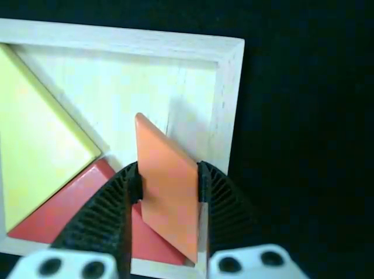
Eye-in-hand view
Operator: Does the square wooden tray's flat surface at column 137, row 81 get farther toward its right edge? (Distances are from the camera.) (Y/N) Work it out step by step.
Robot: Normal (right, down, forward): (-0.11, 0.23, -0.97)
Result: N
